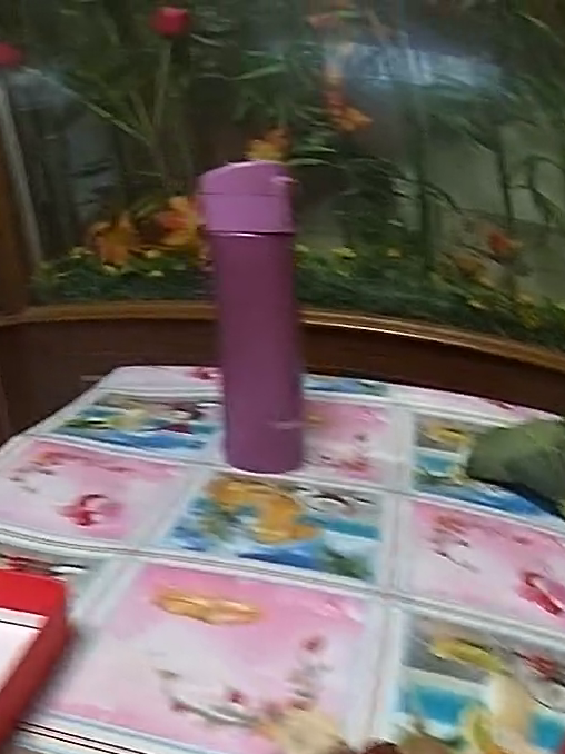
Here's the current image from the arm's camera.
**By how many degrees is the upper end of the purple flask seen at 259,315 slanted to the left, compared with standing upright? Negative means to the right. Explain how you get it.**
Ends: upper 239,161; lower 266,472
Axis, lower to upper (right, down, forward): (0.01, -0.96, -0.27)
Up: (0.03, -0.97, -0.23)
Result: 1

